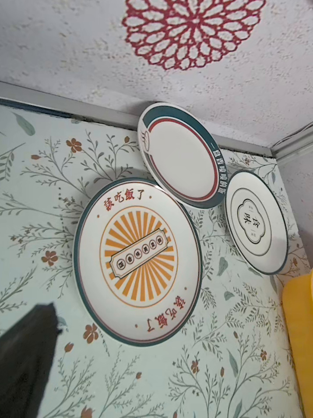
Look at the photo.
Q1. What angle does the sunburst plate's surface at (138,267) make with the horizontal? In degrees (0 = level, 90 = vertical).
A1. 1°

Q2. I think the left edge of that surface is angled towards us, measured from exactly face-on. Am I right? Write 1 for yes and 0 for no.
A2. 1

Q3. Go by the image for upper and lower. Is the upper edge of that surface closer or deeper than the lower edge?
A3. deeper

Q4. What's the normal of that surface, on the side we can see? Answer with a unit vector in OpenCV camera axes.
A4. [0.58, -0.29, -0.76]

